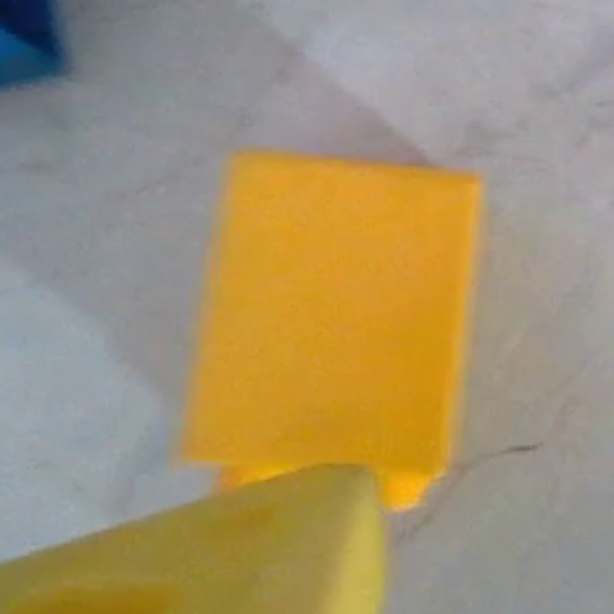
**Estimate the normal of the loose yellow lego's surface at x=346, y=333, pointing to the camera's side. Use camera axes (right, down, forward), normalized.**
[-0.23, -0.22, -0.95]

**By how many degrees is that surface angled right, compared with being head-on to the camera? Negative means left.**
-12

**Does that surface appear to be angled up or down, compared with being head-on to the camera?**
up

